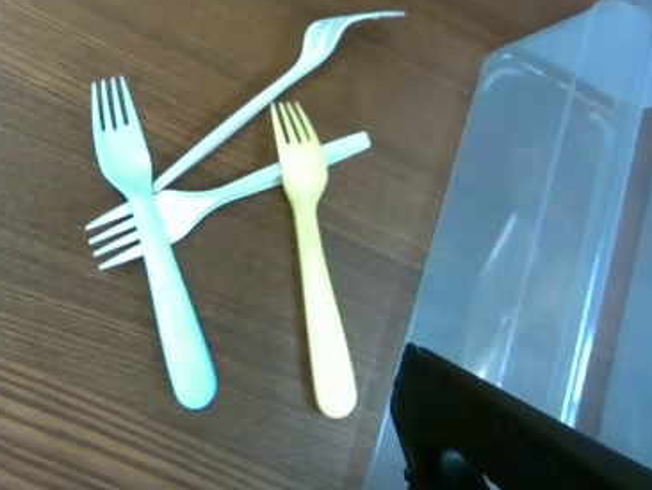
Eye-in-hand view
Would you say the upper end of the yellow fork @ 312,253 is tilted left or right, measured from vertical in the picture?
Left.

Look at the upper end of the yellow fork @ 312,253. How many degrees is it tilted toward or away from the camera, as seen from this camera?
5° toward.

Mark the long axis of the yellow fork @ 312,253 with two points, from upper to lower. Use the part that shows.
290,101 and 336,417

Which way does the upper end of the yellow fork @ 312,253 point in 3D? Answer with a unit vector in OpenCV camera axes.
[-0.12, -0.99, -0.08]

